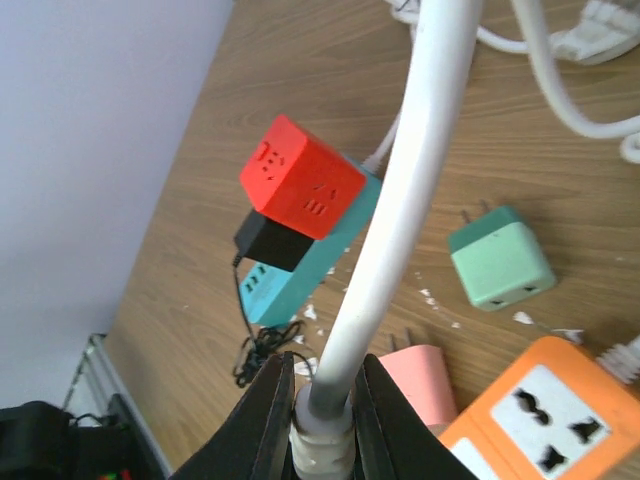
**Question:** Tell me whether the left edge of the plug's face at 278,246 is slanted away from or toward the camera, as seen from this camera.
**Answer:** toward

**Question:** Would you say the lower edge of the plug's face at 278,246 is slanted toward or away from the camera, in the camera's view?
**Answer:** away

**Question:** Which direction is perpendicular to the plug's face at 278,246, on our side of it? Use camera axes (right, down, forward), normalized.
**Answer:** [0.40, 0.56, -0.72]

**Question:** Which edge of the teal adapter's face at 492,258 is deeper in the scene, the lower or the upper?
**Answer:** upper

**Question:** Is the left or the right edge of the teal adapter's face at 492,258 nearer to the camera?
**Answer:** right

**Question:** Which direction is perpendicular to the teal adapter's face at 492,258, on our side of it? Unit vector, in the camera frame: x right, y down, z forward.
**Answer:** [-0.70, -0.26, -0.66]

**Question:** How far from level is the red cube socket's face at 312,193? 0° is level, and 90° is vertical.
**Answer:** 88 degrees

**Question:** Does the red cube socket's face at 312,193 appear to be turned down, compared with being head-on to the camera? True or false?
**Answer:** true

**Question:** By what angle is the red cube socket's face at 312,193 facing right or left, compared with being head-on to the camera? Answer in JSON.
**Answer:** {"direction": "right", "degrees": 25}

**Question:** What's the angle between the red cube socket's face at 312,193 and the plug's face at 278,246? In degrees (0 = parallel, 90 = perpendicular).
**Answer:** 2 degrees

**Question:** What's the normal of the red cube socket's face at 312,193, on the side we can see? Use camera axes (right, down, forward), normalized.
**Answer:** [0.39, 0.54, -0.74]

